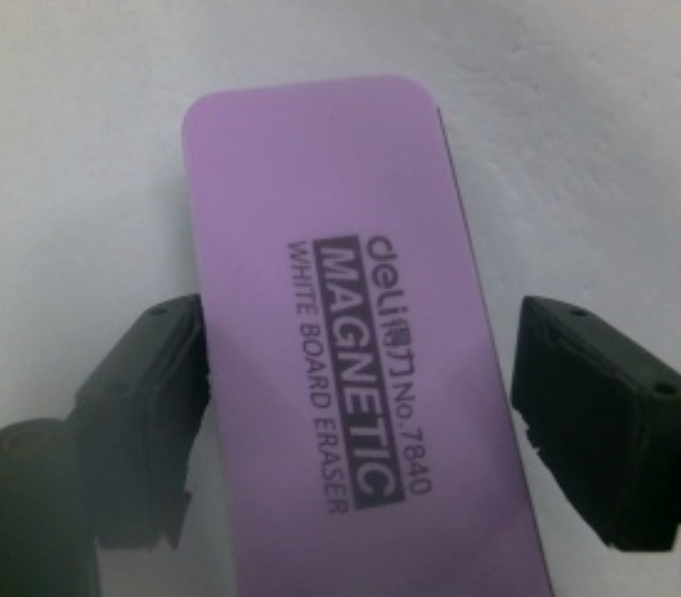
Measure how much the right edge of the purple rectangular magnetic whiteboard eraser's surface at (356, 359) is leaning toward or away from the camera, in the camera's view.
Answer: 7 deg away
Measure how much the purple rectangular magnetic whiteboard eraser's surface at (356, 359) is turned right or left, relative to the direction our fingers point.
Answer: 3 deg right
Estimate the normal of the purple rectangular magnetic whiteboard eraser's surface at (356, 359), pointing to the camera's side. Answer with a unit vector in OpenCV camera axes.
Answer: [0.10, -0.18, -0.98]
